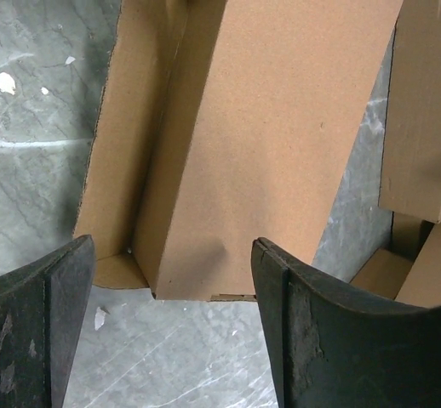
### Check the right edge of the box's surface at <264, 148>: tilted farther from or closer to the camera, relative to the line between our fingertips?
farther

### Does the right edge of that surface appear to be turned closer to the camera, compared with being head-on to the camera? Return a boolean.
false

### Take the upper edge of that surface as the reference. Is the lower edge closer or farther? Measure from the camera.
farther

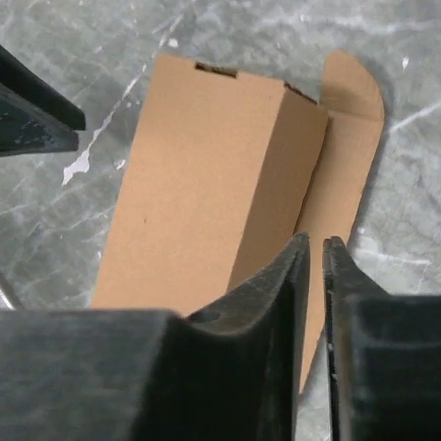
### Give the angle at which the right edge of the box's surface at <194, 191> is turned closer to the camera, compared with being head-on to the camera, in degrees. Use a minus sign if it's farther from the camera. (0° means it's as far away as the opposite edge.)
38

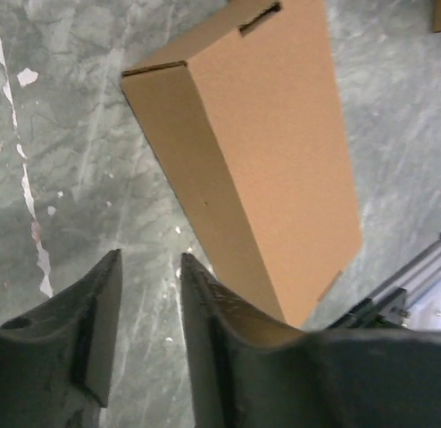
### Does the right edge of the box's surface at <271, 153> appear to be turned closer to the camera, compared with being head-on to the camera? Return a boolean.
false

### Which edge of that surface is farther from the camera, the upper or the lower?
lower

